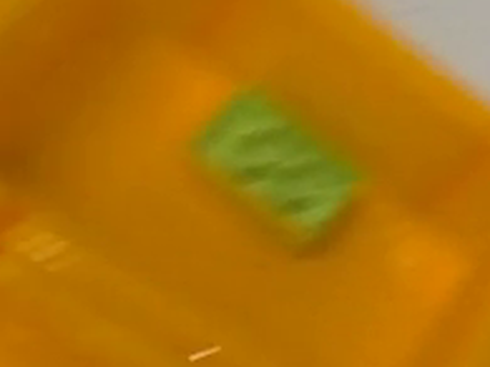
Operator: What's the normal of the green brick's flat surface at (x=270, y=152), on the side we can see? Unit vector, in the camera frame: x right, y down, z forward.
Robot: x=0.19, y=-0.26, z=-0.95
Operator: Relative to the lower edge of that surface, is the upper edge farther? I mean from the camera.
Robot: yes
